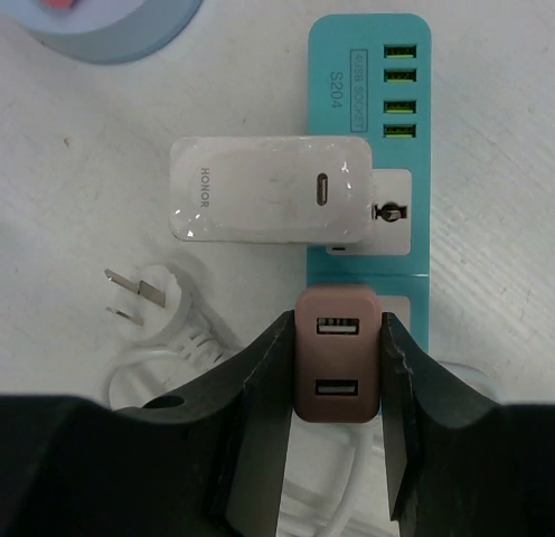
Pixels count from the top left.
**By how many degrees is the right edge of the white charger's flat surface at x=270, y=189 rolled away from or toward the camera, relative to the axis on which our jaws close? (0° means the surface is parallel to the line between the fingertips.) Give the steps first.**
Normal (right, down, forward): x=-0.25, y=0.03, z=-0.97
Line between the fingertips: x=0.98, y=0.01, z=-0.18
Result: Toward by 4°

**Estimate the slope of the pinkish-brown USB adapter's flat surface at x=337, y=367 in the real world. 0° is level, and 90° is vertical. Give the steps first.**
Normal (right, down, forward): x=-0.19, y=0.06, z=-0.98
Up: x=-0.22, y=0.05, z=-0.97
Result: 2°

